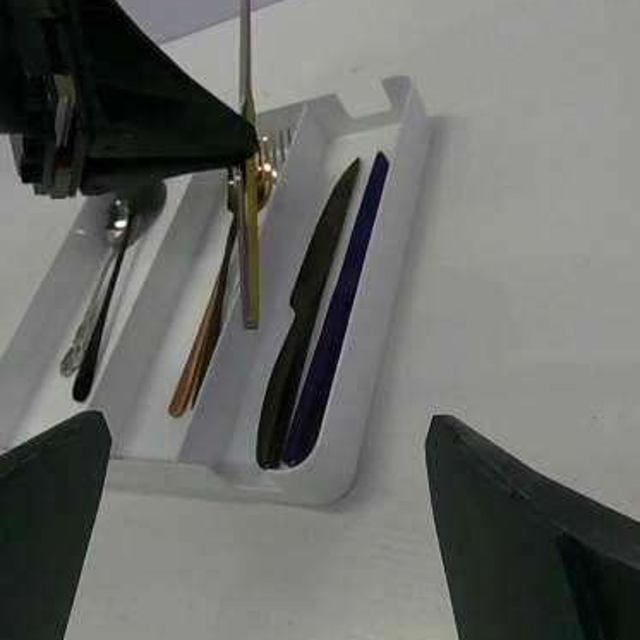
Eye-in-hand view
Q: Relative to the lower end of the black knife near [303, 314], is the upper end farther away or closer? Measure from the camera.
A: farther away
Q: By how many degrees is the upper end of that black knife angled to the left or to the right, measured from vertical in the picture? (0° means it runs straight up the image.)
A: to the right by 16°
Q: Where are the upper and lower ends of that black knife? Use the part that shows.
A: [348, 157] and [260, 467]
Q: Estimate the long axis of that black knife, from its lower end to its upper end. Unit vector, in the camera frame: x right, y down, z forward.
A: (0.22, -0.82, 0.53)
